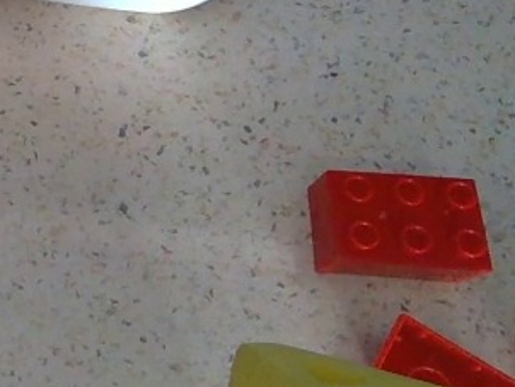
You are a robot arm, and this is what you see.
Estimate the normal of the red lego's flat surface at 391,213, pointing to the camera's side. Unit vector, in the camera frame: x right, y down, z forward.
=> x=0.28, y=-0.28, z=-0.92
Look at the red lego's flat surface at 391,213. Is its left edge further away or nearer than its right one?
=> Nearer
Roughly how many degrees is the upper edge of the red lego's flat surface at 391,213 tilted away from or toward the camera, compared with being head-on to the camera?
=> 16 degrees away
